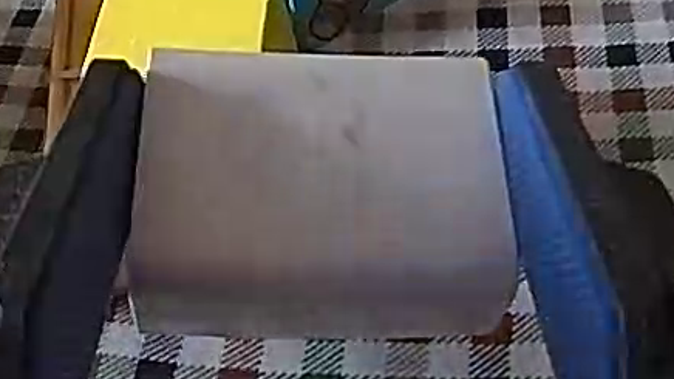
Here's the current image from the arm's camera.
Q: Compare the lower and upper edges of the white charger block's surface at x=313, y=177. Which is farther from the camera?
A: the upper edge
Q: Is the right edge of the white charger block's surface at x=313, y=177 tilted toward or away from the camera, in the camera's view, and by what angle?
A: away from the camera by 2 deg
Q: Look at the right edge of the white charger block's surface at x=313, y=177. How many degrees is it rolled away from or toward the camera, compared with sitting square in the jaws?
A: away from the camera by 2 deg
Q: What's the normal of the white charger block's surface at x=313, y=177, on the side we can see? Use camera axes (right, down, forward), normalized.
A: x=0.06, y=-0.39, z=-0.92
